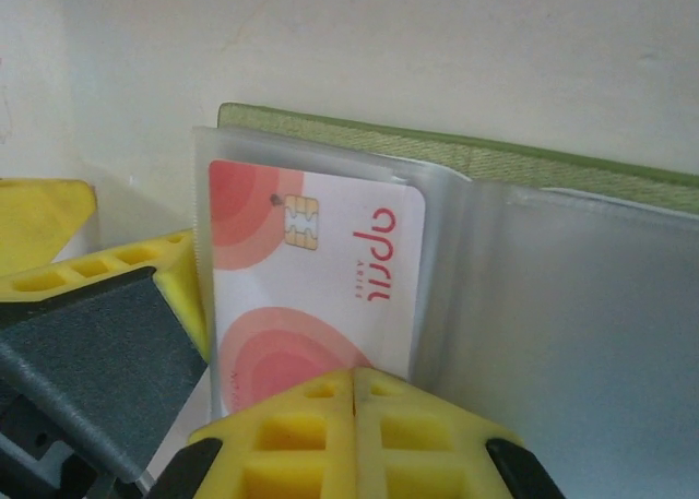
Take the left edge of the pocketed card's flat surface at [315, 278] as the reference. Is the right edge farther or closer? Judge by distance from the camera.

closer

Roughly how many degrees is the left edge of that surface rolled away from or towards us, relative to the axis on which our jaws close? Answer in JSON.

{"direction": "away", "degrees": 25}

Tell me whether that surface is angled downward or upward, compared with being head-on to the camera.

down

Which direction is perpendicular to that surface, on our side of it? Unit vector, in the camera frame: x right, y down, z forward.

x=-0.42, y=0.26, z=-0.87

